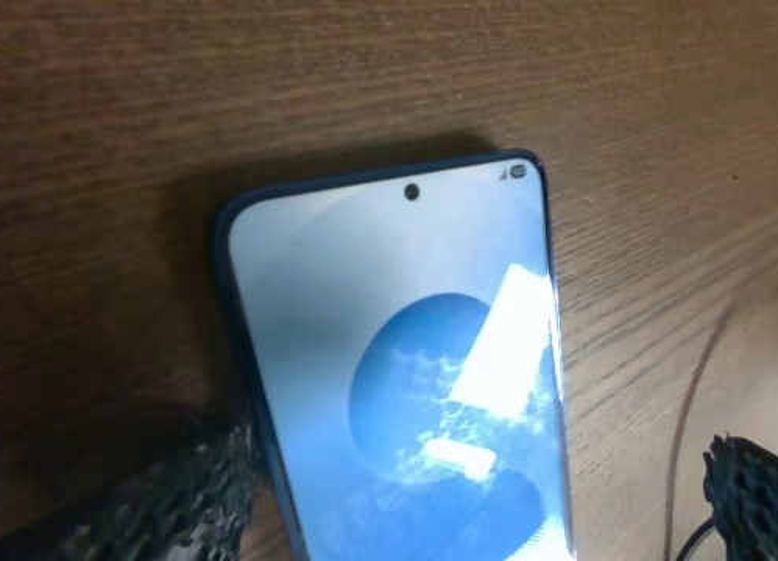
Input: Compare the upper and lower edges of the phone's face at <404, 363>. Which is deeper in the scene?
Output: lower
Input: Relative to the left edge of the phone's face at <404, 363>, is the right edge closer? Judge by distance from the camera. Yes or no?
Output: no
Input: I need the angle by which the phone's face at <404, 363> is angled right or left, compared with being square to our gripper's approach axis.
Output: right by 38°
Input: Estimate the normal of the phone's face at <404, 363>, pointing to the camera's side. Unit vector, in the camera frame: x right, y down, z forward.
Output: [0.43, 0.15, -0.89]
